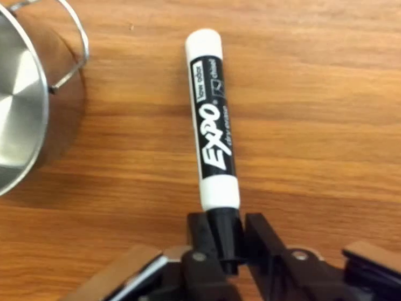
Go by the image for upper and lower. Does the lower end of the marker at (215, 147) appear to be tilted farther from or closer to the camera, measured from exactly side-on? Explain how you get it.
Ends: lower (227, 259); upper (203, 29)
Axis, upper to lower (right, down, forward): [0.09, 0.91, -0.40]
Result: closer
